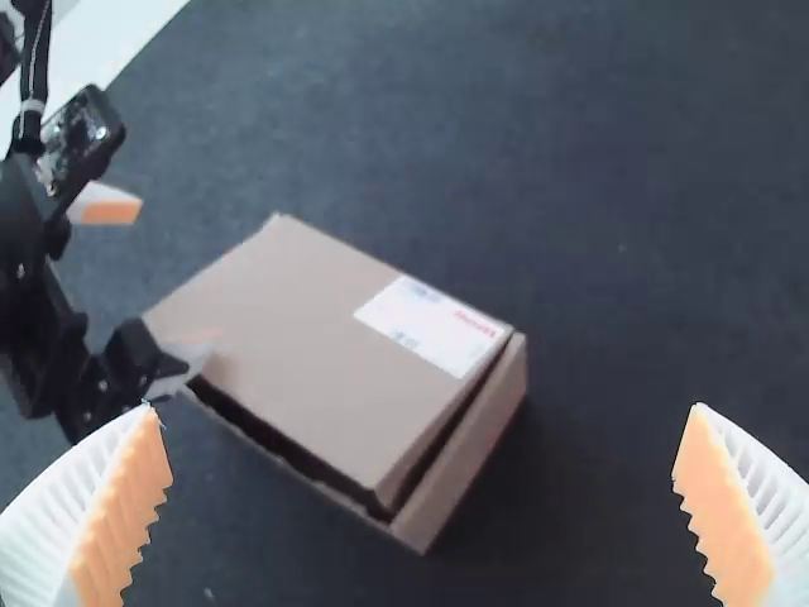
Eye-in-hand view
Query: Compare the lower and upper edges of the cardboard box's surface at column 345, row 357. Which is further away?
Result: upper
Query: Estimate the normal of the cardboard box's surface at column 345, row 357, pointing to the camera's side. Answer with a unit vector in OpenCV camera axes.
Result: (-0.04, -0.65, -0.76)
